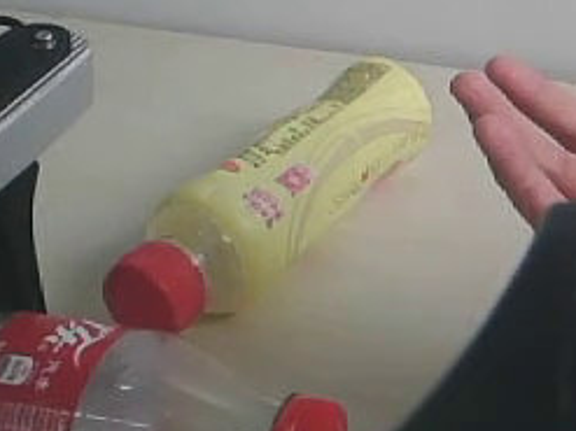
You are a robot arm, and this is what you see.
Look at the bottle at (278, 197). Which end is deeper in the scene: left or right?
the right end

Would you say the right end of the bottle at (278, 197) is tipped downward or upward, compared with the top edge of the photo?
upward

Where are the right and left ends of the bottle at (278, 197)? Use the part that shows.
(420, 84) and (119, 323)

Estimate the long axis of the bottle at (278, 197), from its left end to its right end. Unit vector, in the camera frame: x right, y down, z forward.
(0.59, -0.49, 0.64)

